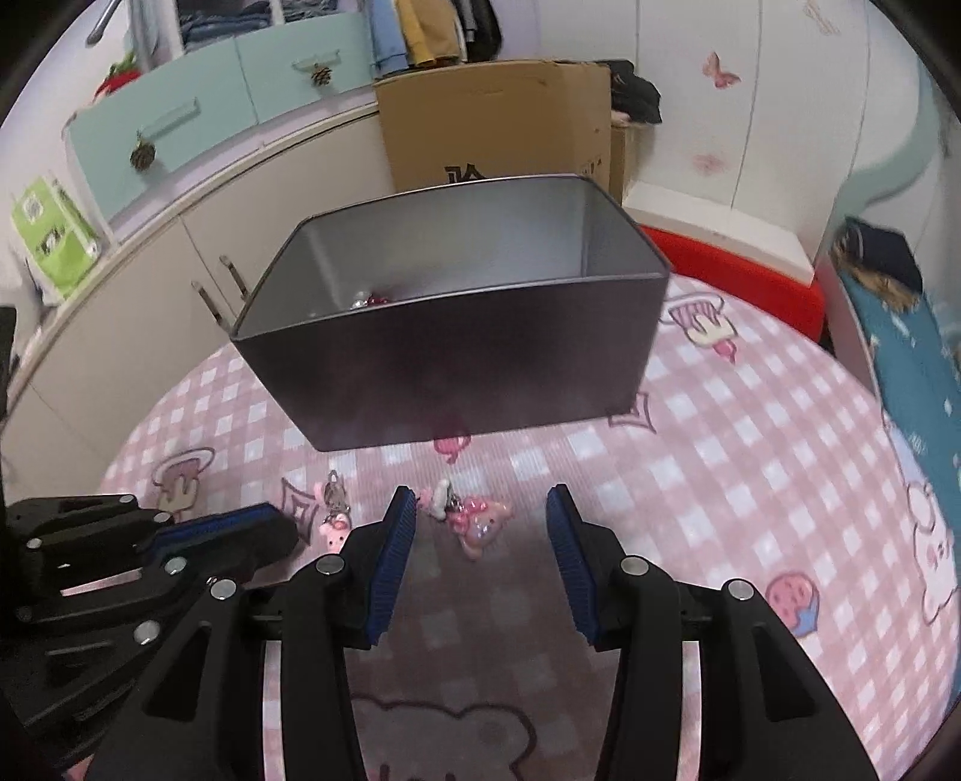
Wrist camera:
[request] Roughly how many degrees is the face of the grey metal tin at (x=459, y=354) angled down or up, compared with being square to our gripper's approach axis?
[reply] down by 37°
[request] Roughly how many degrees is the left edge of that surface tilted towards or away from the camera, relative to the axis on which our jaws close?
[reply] towards the camera by 5°
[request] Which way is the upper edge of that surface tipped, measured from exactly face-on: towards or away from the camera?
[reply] towards the camera
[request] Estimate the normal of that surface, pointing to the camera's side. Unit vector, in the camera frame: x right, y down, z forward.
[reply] (0.08, 0.76, -0.64)
